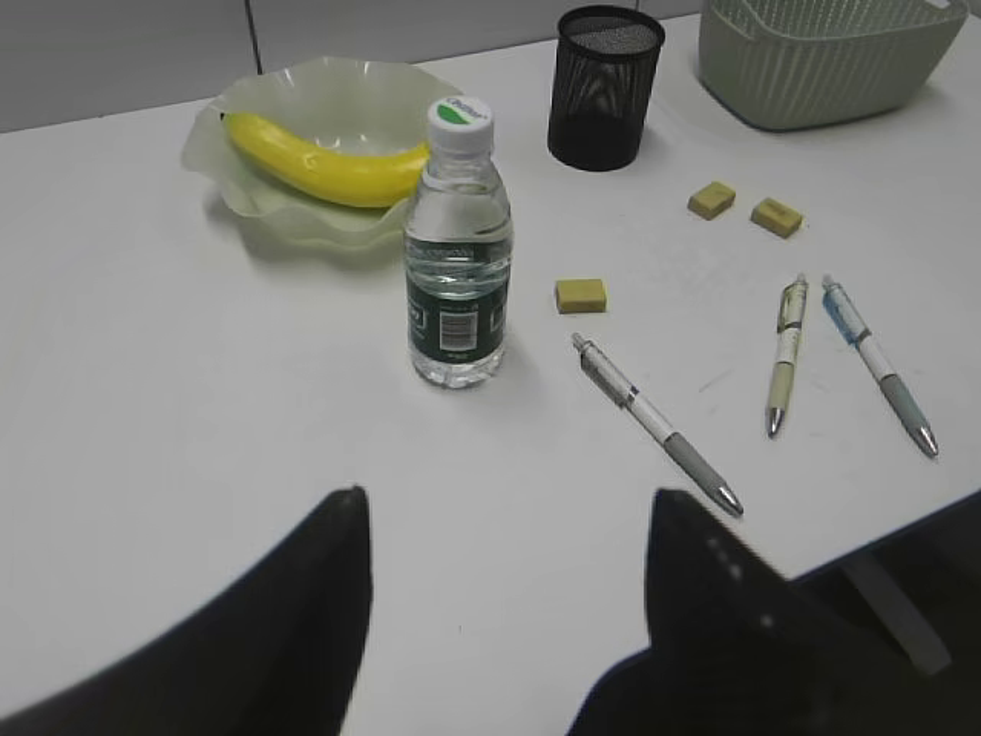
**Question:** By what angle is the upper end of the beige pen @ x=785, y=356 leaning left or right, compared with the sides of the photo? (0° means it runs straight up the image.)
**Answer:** right by 8°

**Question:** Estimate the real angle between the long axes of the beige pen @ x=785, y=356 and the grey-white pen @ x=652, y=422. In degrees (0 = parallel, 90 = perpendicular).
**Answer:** 55°

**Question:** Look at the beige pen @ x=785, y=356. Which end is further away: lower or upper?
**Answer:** upper

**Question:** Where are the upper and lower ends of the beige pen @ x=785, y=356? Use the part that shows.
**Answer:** x=798, y=273 and x=773, y=438

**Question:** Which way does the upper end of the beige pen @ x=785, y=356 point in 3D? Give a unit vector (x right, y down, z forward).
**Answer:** x=0.36, y=-0.68, z=0.64

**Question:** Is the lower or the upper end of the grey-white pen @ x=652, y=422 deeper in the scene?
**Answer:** upper

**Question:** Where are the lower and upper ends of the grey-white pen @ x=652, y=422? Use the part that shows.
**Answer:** x=743, y=514 and x=569, y=337

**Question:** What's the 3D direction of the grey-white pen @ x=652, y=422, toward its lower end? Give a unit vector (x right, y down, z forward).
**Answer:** x=0.55, y=0.64, z=-0.53

